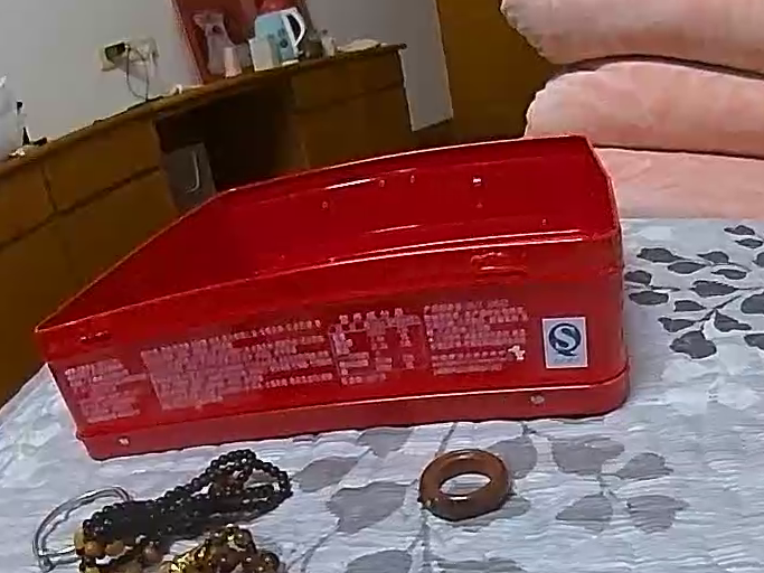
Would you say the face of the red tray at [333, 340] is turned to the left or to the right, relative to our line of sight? left
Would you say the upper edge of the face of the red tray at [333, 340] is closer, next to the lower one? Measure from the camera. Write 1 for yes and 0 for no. 1
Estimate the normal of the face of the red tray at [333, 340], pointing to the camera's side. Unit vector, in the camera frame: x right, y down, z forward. x=-0.21, y=0.35, z=-0.91
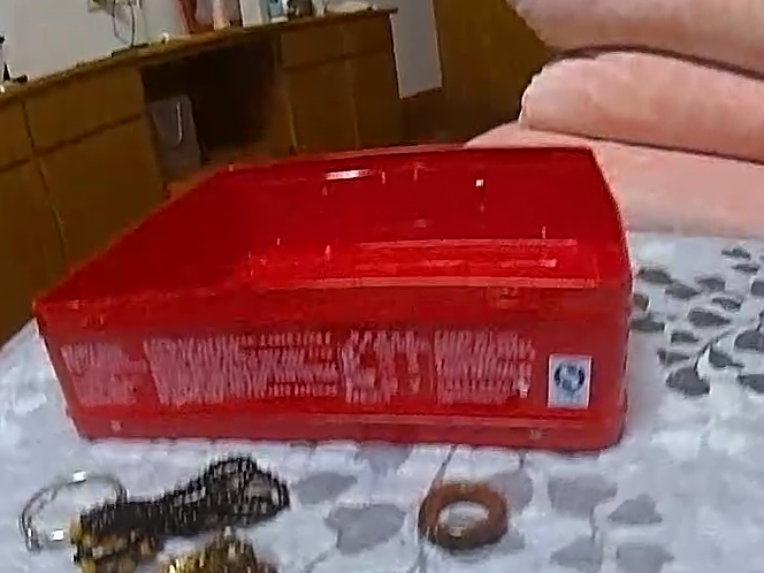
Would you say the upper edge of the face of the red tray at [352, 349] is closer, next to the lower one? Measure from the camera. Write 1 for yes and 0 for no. 1
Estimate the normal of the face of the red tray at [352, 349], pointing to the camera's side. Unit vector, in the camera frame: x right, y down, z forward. x=-0.20, y=0.38, z=-0.90
